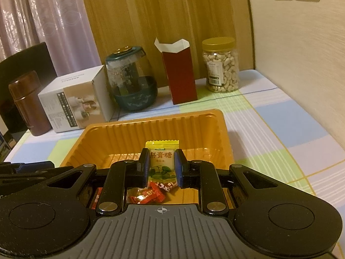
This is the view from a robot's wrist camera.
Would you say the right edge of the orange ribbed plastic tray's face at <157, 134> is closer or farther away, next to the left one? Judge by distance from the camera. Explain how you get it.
Normal (right, down, forward): x=-0.13, y=0.39, z=-0.91
Result: Closer.

